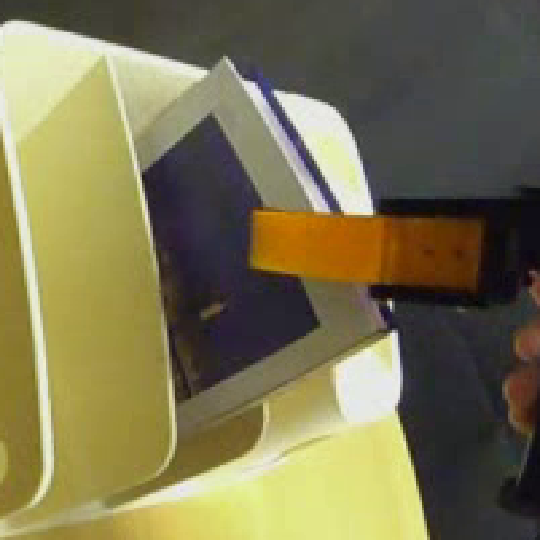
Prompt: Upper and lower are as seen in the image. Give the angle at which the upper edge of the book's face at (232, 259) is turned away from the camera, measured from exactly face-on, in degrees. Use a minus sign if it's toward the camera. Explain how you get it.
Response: Normal (right, down, forward): [-0.54, -0.05, -0.84]
Result: 4

